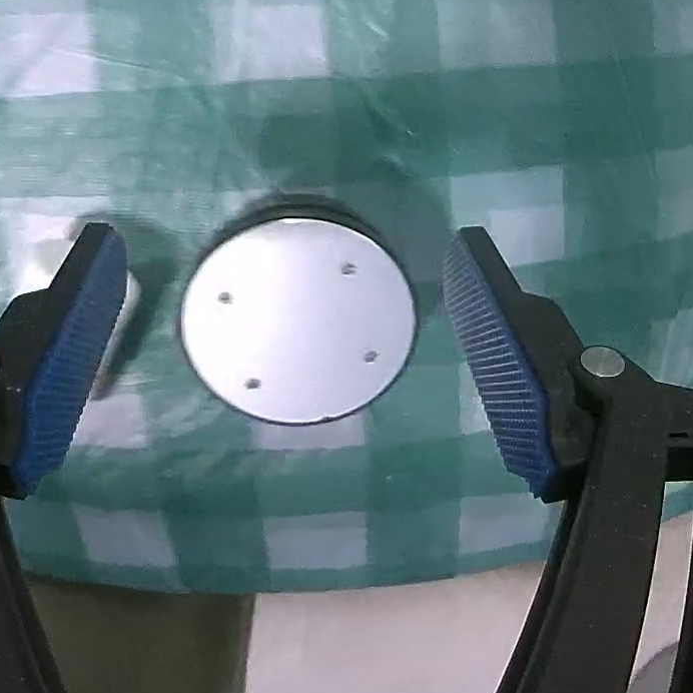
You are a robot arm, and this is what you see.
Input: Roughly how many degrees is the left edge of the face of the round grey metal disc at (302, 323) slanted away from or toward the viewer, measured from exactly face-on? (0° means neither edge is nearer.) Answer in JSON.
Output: {"direction": "toward", "degrees": 3}
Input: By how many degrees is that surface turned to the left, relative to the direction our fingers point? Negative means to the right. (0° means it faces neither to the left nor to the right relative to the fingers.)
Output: 0
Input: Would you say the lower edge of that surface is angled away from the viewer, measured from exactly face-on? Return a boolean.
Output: True
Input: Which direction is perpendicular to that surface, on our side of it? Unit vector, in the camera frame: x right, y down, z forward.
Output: (0.11, 0.44, -0.89)
